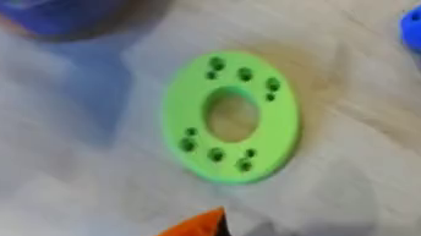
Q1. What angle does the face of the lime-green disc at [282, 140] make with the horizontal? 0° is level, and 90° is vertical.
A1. 1 degree

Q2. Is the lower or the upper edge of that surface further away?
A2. upper

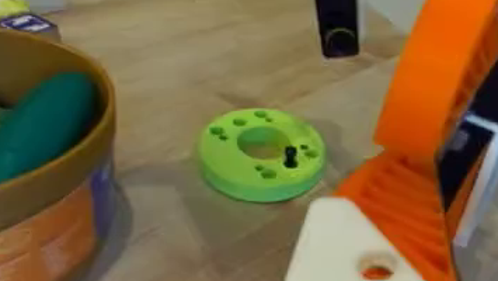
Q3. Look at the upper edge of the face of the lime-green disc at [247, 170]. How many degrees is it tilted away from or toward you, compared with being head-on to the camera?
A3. away by 47 degrees

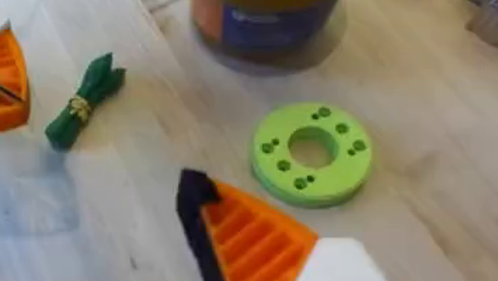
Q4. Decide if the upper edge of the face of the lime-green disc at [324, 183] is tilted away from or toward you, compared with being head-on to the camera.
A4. away

